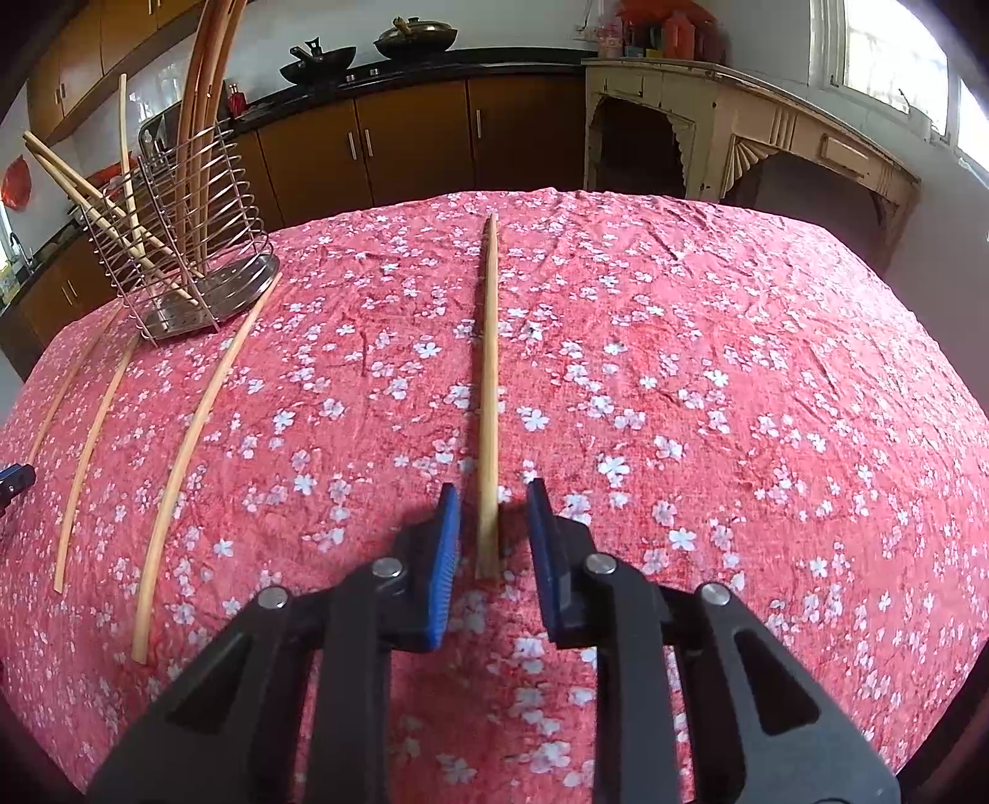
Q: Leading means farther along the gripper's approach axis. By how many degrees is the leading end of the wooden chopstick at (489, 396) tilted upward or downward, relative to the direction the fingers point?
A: 36° up
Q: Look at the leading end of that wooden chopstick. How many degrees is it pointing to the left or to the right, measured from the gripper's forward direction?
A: 0°
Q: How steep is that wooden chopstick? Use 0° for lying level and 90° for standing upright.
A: 0°
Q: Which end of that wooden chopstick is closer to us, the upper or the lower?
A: lower
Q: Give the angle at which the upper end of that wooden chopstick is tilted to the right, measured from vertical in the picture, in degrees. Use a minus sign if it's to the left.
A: 1
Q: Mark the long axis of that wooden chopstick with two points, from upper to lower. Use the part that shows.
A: (493, 213) and (487, 579)
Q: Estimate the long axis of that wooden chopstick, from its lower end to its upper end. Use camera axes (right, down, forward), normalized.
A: [0.00, -0.77, 0.64]
